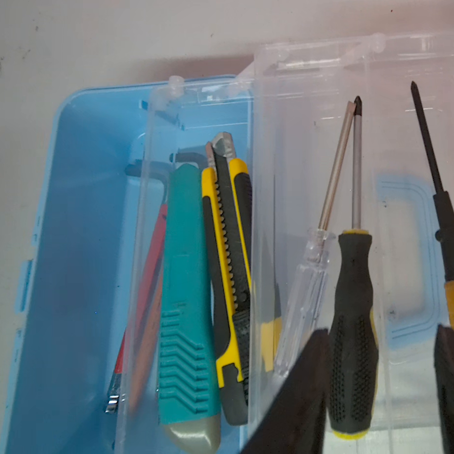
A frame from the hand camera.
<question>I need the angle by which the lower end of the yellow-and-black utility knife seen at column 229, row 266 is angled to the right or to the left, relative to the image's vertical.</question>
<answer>Right by 2 degrees.</answer>
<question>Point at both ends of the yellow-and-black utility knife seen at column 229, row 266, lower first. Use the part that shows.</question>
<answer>column 236, row 426 and column 223, row 132</answer>
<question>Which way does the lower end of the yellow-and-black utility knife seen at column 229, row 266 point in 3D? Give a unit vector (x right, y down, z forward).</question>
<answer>[0.08, 0.98, -0.19]</answer>
